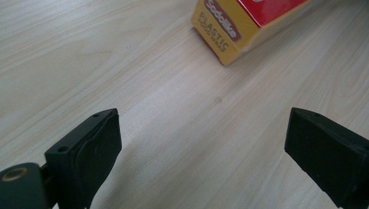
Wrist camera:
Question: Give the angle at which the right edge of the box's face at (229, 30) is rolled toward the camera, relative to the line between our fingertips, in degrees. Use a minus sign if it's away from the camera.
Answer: 48

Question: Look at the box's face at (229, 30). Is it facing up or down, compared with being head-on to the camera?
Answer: Down

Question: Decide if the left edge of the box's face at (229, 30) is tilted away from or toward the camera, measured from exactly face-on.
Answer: Away

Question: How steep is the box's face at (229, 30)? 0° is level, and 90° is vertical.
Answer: 87 degrees

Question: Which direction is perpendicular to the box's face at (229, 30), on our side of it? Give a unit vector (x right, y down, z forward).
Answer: x=-0.75, y=0.52, z=-0.42

